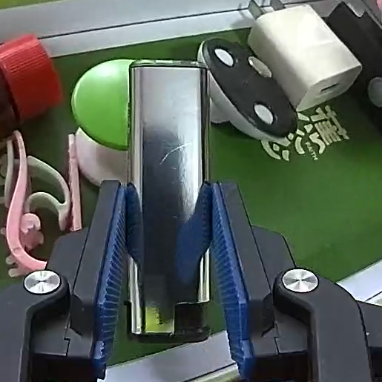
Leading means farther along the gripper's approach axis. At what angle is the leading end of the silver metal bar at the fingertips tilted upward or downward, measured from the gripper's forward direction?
60° up
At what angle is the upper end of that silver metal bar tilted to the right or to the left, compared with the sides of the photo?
1° right
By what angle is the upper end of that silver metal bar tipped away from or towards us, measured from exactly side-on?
2° towards
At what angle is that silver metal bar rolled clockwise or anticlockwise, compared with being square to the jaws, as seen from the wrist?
1° clockwise
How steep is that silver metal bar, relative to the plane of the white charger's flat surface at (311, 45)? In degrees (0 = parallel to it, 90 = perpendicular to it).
24°
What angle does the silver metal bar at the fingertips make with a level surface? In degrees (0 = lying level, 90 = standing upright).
25°
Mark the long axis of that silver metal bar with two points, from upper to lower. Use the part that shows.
(171, 61) and (167, 340)
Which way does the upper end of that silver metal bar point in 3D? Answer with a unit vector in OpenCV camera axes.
x=0.01, y=-1.00, z=0.00
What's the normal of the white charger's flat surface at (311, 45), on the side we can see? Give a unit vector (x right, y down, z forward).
x=0.17, y=-0.40, z=-0.90
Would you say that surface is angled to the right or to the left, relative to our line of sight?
right
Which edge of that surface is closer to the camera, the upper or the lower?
lower
